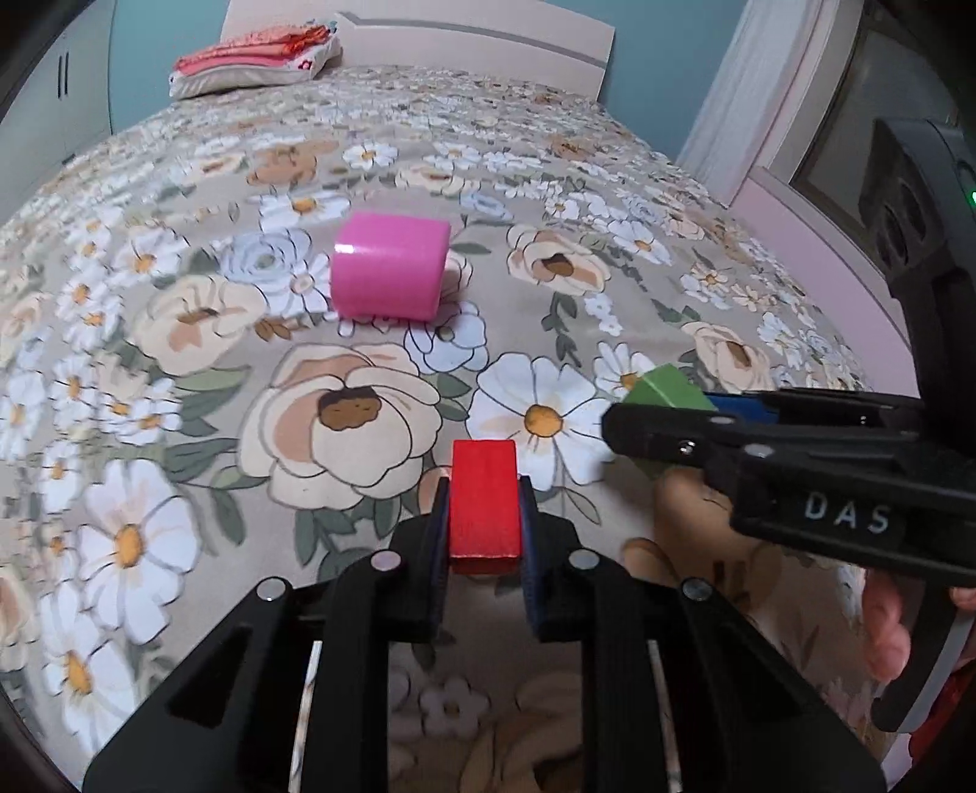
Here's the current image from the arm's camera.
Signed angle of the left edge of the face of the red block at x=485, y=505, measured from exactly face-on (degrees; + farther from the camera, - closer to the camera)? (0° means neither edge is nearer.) -2
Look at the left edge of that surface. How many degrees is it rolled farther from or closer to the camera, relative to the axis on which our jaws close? Closer by 1°
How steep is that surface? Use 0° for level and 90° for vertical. 10°
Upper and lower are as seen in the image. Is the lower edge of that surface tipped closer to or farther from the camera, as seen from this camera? Closer
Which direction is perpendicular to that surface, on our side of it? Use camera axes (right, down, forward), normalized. [0.04, -0.65, -0.76]
